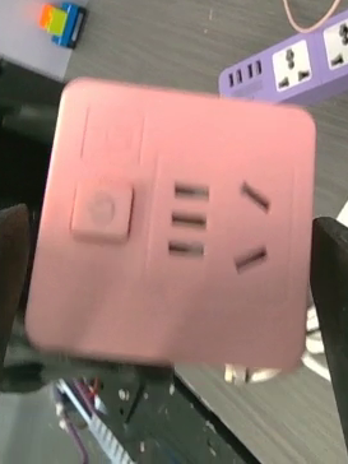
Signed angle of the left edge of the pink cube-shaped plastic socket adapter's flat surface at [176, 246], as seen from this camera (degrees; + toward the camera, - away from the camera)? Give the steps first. Normal (right, down, forward): [0.05, -0.02, -1.00]
Result: 3
